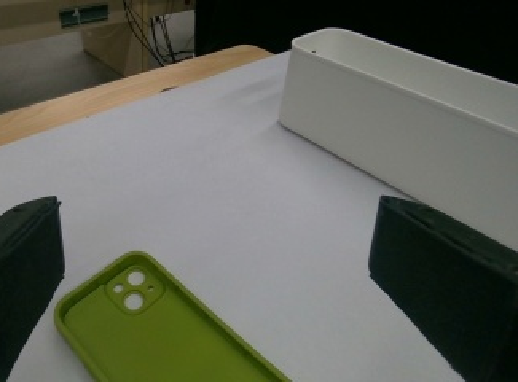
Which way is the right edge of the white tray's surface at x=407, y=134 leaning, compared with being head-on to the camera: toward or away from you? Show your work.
Normal (right, down, forward): x=-0.62, y=0.45, z=-0.64
Result: toward me

